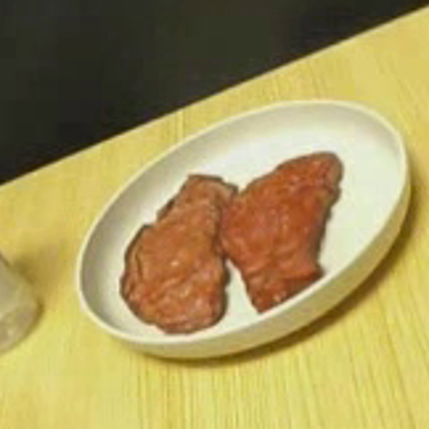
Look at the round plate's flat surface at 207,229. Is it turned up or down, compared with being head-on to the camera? up
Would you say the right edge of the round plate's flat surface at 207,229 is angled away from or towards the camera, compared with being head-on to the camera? towards
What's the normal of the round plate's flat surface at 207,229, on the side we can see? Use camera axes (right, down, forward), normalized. (-0.46, -0.68, -0.57)
